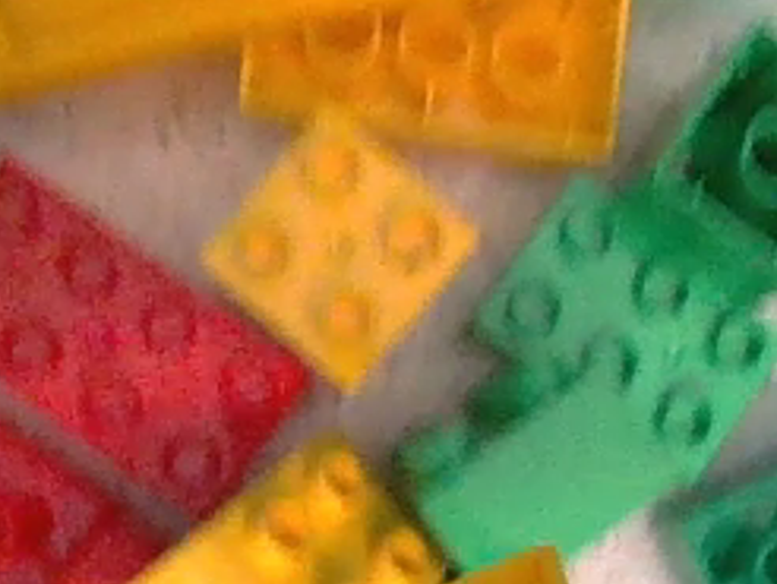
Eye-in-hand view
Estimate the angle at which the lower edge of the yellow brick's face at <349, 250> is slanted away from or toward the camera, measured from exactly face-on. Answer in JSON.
{"direction": "toward", "degrees": 8}
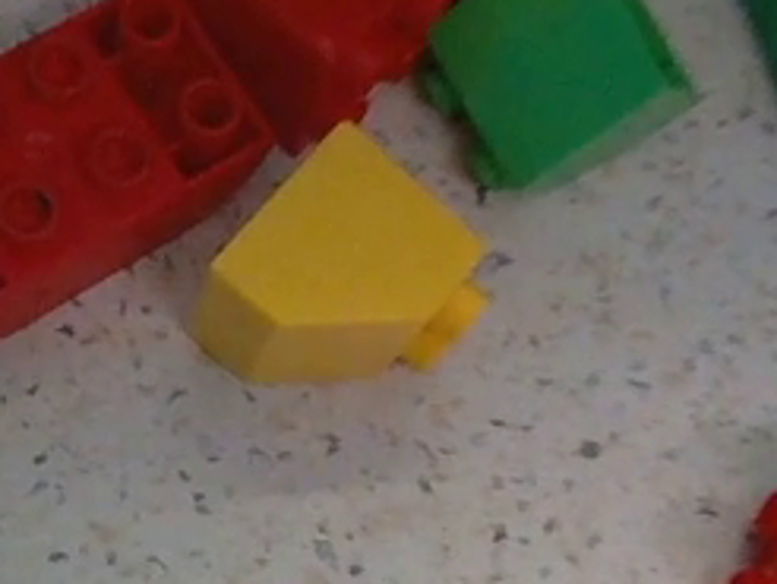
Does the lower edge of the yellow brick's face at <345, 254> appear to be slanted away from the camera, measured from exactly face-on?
No.
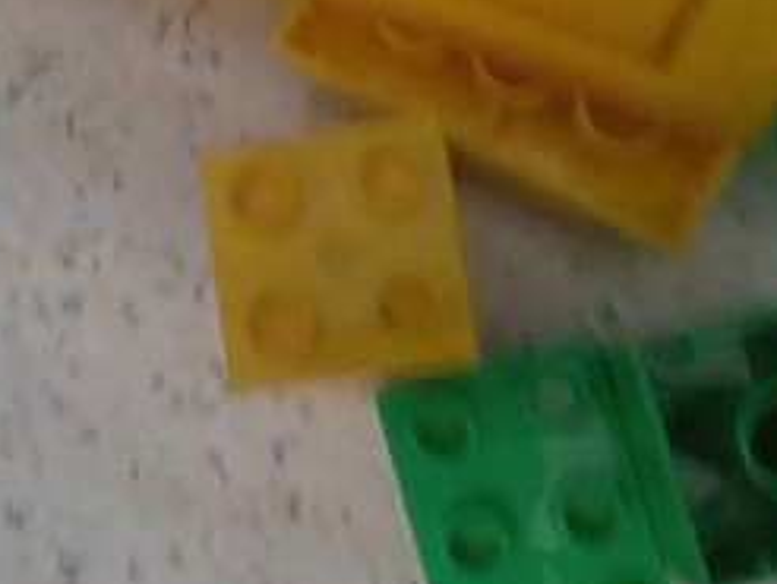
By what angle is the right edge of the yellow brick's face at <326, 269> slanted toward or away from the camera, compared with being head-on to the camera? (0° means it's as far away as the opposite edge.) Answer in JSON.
{"direction": "toward", "degrees": 4}
